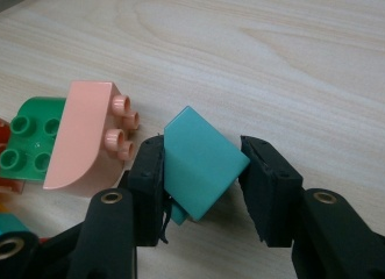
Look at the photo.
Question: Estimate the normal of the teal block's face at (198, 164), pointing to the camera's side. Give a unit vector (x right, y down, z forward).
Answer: [-0.06, -0.27, -0.96]

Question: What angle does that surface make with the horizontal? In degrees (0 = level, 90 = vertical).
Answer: 3°

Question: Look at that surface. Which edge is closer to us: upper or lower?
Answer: lower

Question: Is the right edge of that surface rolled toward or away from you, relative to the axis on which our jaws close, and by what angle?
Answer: toward by 6°

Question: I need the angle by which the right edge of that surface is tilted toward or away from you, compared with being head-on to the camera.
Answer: toward by 2°

